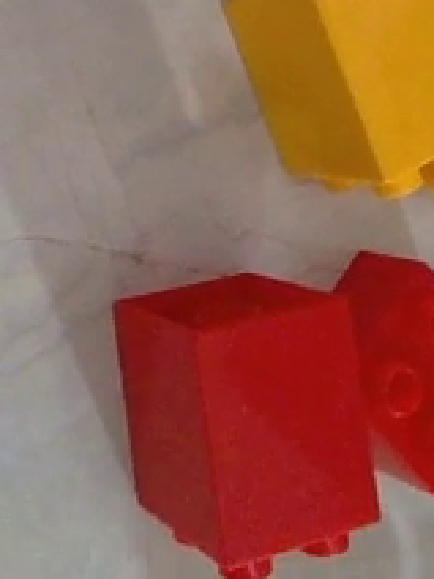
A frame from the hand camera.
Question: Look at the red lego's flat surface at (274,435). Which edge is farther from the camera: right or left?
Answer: Right.

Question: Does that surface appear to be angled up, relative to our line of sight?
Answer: No.

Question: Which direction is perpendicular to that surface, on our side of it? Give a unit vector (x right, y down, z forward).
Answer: [0.49, 0.11, -0.86]

